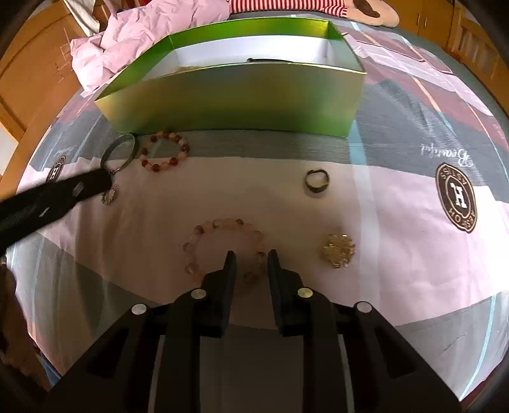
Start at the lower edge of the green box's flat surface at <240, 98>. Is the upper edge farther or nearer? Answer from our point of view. nearer
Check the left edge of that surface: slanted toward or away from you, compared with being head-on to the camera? away
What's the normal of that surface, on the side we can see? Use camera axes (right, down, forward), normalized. [-0.17, 0.91, -0.37]
